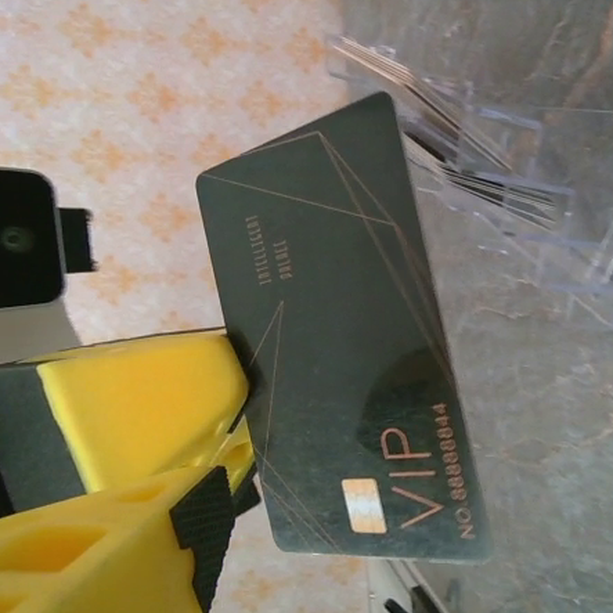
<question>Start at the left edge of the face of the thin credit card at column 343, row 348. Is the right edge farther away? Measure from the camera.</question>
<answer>nope</answer>
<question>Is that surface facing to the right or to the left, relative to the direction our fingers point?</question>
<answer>to the left</answer>
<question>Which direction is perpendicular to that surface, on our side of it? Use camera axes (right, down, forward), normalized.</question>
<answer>[-0.66, 0.13, -0.74]</answer>
